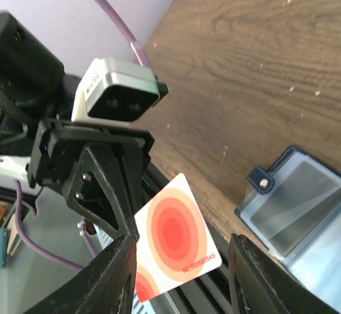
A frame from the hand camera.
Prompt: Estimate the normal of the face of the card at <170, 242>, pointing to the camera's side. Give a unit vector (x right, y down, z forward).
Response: x=-0.74, y=-0.03, z=-0.67

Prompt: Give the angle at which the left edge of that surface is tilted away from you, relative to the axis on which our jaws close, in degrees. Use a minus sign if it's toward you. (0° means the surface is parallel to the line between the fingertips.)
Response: 45

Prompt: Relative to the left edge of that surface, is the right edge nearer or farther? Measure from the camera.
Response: nearer

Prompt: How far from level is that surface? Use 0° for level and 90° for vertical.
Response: 20 degrees

